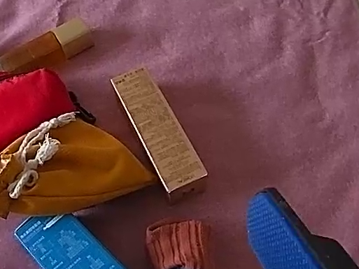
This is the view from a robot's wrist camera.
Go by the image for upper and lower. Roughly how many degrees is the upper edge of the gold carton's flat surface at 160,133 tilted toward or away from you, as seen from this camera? 28 degrees away
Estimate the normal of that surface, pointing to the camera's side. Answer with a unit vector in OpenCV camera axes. (0.01, -0.47, -0.88)
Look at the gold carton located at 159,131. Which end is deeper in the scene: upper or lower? Upper
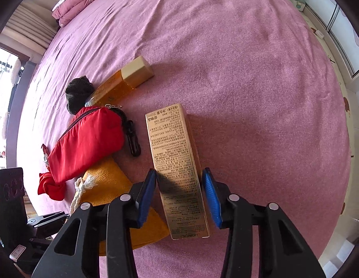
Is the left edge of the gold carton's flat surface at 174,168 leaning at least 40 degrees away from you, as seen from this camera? Nope
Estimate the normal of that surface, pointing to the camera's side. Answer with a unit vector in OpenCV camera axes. (-0.24, -0.16, -0.96)
